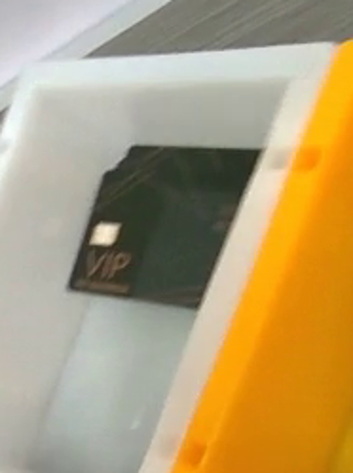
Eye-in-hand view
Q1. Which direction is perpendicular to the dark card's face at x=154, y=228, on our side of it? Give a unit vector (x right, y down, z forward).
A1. (-0.46, -0.29, -0.84)

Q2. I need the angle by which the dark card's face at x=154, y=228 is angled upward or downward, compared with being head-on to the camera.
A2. up by 20°

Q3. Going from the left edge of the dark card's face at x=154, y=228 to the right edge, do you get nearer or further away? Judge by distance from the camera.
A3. nearer

